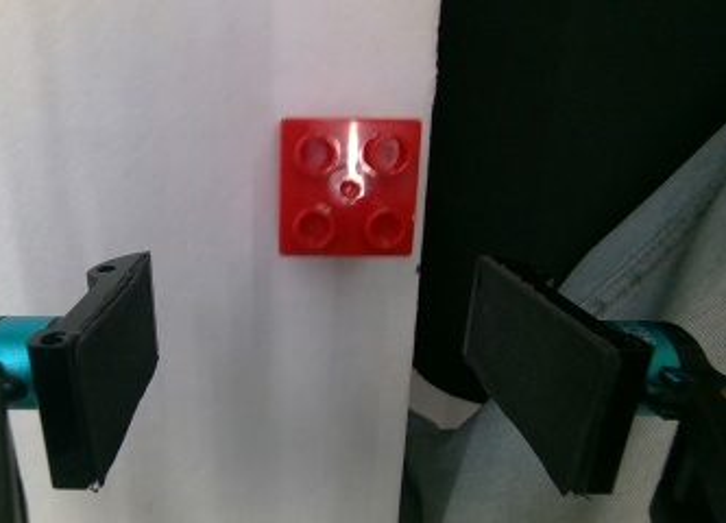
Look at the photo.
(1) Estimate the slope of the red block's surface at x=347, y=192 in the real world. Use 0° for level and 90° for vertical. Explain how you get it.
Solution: Normal (right, down, forward): [0.16, 0.24, -0.96]
Up: [0.17, 0.23, -0.96]
Result: 1 deg
